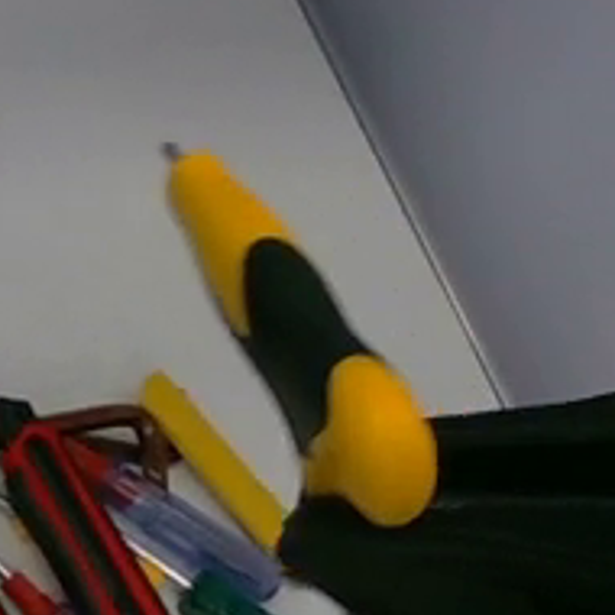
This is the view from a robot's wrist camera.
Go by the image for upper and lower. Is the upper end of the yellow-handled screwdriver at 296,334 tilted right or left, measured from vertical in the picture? Left
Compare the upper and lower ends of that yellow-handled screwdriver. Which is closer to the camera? The lower end
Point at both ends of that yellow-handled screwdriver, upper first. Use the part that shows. 169,141 and 416,516
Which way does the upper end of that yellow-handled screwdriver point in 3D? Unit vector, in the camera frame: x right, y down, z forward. [-0.43, -0.61, 0.66]
